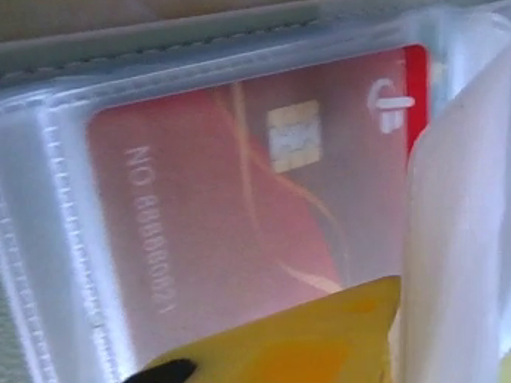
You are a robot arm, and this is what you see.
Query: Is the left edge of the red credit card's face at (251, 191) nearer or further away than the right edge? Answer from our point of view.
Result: nearer
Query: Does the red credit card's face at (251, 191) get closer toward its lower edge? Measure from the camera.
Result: no
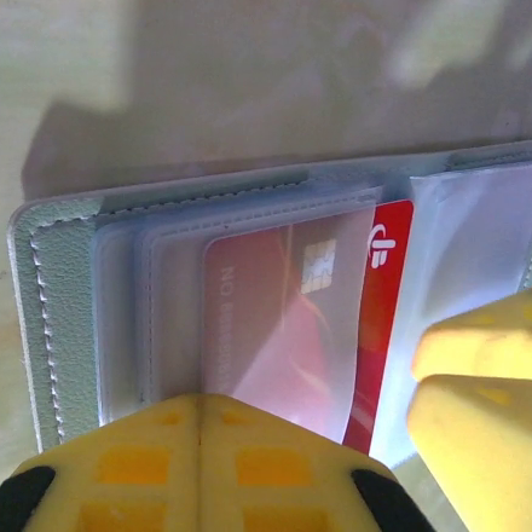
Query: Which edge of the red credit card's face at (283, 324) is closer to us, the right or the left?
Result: left
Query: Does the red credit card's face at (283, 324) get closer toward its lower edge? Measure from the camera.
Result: no
